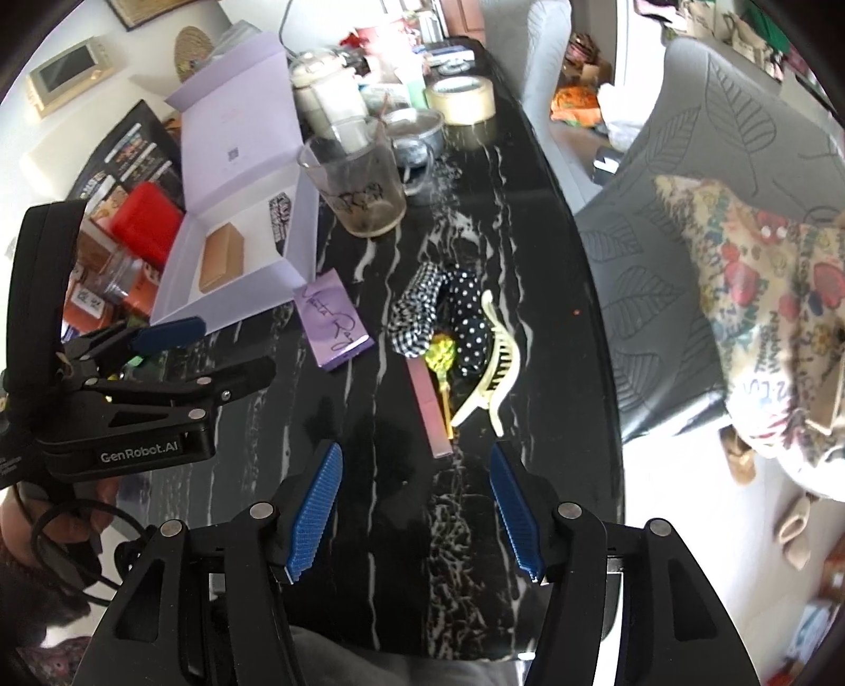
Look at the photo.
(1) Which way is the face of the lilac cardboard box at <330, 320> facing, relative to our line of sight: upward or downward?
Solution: Up.
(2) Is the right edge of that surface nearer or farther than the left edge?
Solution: Nearer.
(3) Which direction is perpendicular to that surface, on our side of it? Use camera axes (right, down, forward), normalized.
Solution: x=-0.21, y=-0.40, z=-0.89
